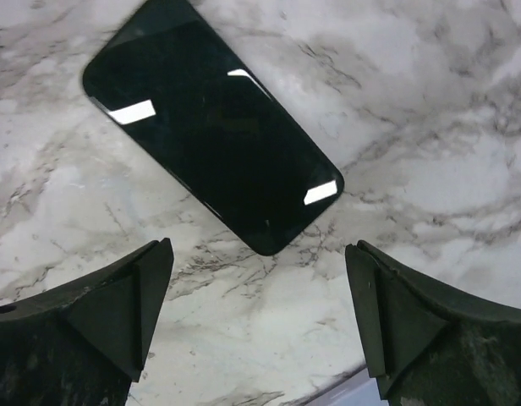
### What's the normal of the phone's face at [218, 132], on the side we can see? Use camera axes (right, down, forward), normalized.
x=0.07, y=0.29, z=-0.96

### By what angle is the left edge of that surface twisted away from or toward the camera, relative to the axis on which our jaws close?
toward by 7 degrees

